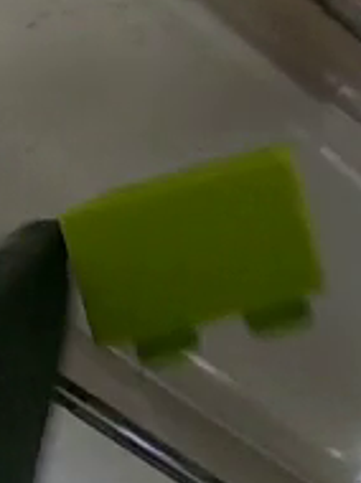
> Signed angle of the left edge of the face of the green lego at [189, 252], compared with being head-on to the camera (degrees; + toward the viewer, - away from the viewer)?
0
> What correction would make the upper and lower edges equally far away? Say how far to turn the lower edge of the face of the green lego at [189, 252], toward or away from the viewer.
Turn it 10° toward the viewer.
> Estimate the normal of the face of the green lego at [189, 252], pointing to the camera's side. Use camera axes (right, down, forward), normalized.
[-0.02, 0.16, -0.99]
